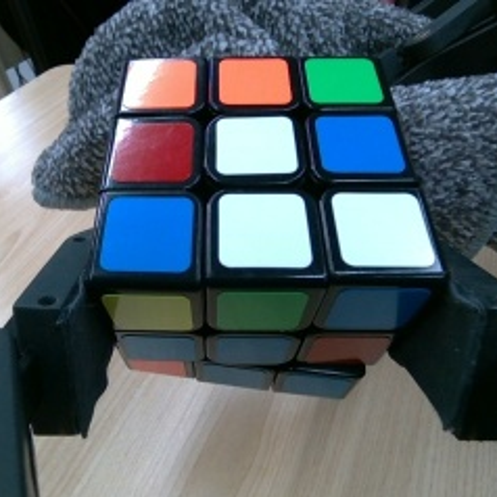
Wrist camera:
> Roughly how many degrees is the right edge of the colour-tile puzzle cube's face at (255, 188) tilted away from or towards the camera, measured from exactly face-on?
Away from the camera by 6 degrees.
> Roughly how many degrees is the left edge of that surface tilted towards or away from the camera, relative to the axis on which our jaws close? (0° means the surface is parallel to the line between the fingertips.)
Away from the camera by 1 degree.
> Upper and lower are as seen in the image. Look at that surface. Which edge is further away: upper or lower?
The upper edge.
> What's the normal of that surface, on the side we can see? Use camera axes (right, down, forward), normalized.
x=0.07, y=-0.45, z=-0.89
